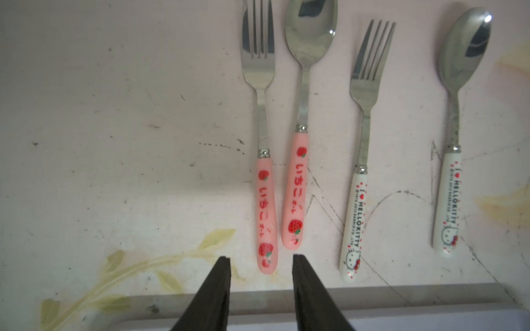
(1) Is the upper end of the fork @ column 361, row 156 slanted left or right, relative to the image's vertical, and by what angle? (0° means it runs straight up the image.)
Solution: Right by 6 degrees.
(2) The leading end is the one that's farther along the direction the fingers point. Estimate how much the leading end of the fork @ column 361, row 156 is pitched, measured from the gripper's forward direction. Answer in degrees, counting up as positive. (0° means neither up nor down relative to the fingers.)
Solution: 64
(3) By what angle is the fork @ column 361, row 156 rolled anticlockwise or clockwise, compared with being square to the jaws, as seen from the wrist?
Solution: Clockwise by 6 degrees.
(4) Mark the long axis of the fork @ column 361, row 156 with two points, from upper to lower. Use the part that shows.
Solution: column 375, row 19 and column 349, row 282
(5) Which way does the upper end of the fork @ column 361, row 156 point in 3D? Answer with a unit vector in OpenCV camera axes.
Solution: (0.10, -0.99, -0.03)
